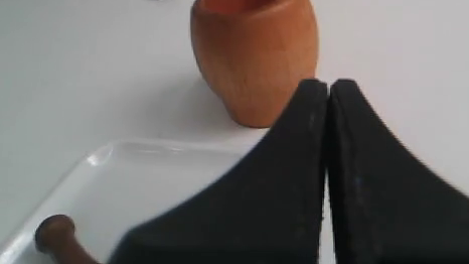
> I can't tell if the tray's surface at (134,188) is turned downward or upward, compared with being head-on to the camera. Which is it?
Upward
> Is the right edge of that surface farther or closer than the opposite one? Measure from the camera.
Closer
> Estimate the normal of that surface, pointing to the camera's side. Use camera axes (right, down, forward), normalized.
x=-0.24, y=-0.73, z=-0.64
